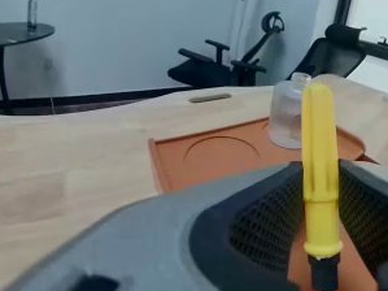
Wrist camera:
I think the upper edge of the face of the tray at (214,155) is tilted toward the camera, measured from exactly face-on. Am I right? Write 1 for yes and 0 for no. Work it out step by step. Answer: Normal (right, down, forward): [-0.02, -0.79, -0.61]
Result: 0
